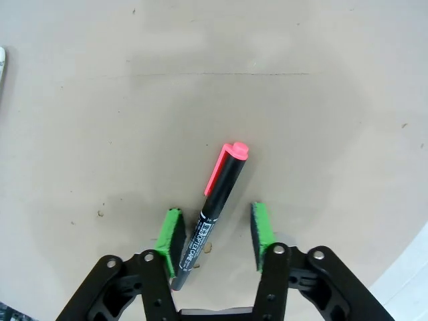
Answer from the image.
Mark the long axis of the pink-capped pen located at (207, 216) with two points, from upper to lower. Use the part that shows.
(239, 141) and (175, 290)
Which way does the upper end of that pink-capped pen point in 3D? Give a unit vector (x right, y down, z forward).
x=0.33, y=-0.84, z=-0.43
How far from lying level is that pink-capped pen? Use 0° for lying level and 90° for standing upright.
0°
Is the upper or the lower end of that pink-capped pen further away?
lower
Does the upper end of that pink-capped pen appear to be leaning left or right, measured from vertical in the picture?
right
